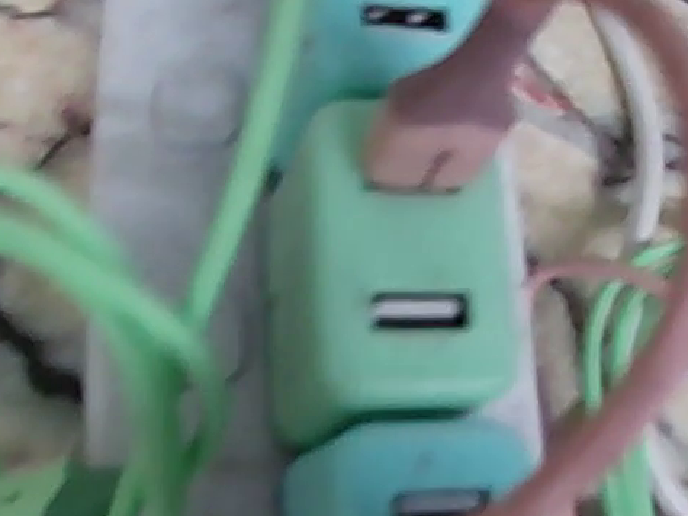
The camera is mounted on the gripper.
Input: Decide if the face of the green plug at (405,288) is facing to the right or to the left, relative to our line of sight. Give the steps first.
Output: Normal (right, down, forward): [0.12, -0.31, -0.94]
Result: Right
